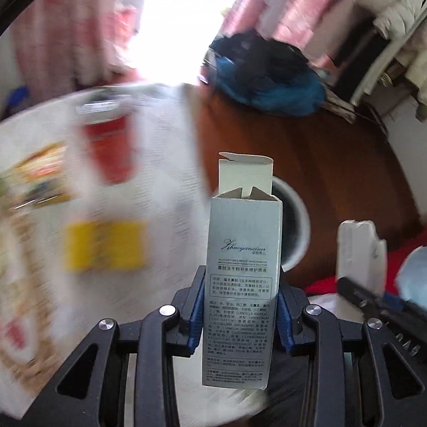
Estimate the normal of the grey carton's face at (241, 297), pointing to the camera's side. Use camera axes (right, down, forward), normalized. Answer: [-0.11, -0.16, -0.98]
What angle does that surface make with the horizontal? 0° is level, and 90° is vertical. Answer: 22°
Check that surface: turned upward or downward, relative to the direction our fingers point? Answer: Up
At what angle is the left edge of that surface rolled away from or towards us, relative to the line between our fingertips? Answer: 1° away
